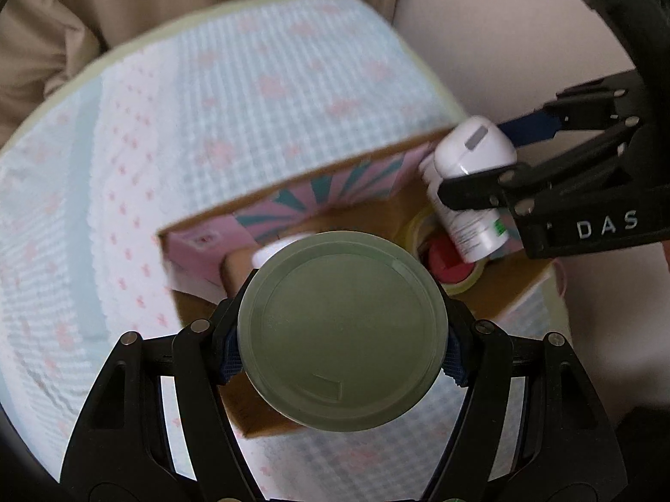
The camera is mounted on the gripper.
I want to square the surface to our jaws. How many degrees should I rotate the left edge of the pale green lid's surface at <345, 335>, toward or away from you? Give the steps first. Normal (right, down, forward): x=-0.01, y=-0.27, z=-0.96
Line between the fingertips: x=1.00, y=0.01, z=-0.02
Result: 0°.
